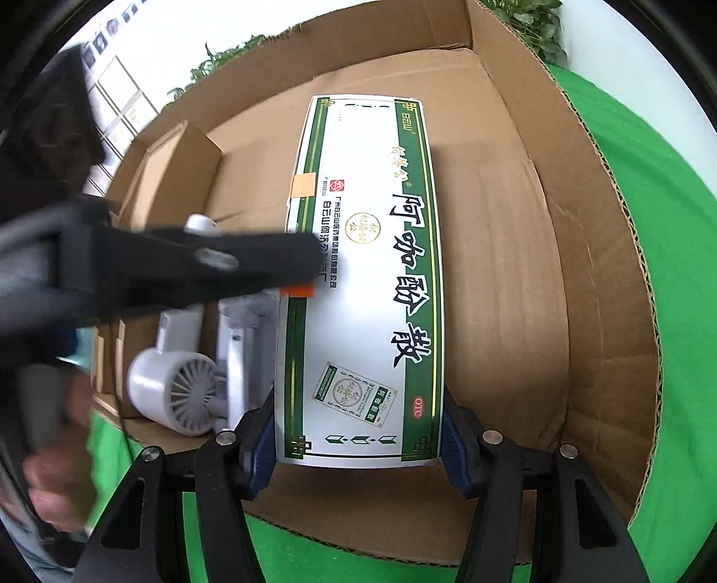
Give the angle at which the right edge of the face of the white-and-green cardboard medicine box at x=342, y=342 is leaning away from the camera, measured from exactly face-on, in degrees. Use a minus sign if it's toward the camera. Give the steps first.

Normal (right, down, forward): [0.00, -0.24, -0.97]
Result: -3

